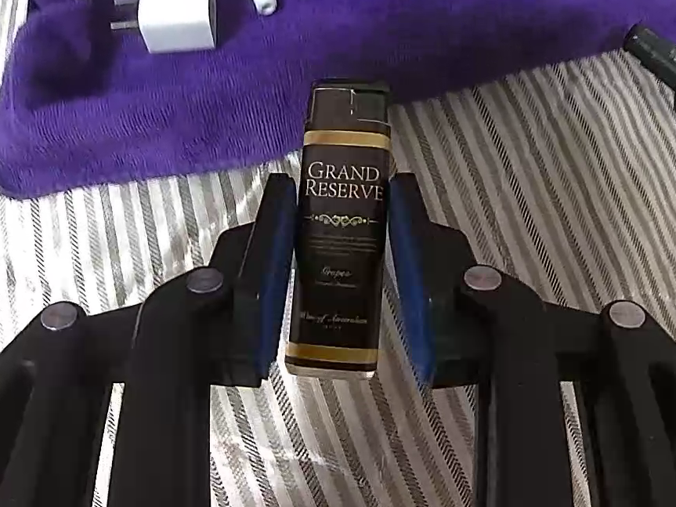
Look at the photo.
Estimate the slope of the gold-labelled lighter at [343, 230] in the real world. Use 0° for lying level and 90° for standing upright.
6 deg
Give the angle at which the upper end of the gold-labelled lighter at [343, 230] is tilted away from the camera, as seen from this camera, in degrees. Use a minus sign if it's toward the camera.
5
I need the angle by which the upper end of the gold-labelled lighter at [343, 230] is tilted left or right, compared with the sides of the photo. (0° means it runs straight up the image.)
3 deg right
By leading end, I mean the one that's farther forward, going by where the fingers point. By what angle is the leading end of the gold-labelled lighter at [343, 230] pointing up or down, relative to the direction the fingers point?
50 deg up
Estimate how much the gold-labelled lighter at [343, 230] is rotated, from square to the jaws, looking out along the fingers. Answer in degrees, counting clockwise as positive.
4
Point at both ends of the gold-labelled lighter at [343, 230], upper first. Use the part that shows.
[351, 81] and [334, 377]
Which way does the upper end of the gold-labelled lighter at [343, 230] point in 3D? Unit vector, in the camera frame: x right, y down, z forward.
x=0.06, y=-1.00, z=0.04
